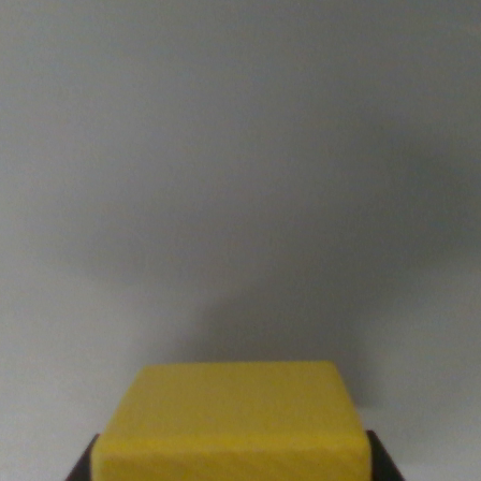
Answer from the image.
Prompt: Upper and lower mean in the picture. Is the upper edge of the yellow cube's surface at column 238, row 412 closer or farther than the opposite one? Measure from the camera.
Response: farther

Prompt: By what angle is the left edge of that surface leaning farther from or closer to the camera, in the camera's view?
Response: 2° farther from the camera

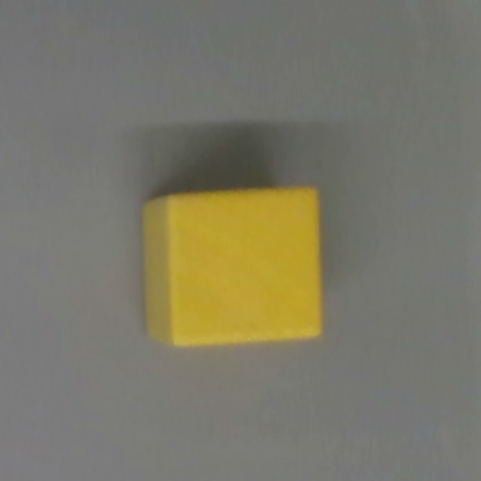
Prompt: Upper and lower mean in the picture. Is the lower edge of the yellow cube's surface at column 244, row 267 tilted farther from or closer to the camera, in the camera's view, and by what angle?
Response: 1° closer to the camera

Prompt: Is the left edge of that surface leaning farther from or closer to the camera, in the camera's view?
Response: closer to the camera

